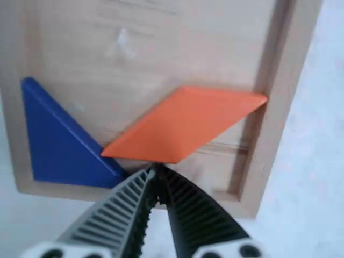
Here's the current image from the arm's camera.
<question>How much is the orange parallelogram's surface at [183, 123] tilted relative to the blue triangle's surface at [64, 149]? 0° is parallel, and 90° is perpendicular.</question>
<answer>3°.</answer>
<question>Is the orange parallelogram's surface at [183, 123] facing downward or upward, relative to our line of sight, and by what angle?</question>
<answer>Down by 22°.</answer>
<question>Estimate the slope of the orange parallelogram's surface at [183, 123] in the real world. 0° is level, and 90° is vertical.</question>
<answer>2°.</answer>
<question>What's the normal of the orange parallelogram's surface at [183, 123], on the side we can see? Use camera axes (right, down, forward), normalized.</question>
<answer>x=-0.03, y=0.40, z=-0.92</answer>
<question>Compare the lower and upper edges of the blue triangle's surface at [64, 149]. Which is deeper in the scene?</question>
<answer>Lower.</answer>
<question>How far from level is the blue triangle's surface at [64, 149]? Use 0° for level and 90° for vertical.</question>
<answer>2°.</answer>
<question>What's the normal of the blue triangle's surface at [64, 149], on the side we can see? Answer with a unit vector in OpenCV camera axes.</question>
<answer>x=-0.06, y=0.37, z=-0.93</answer>
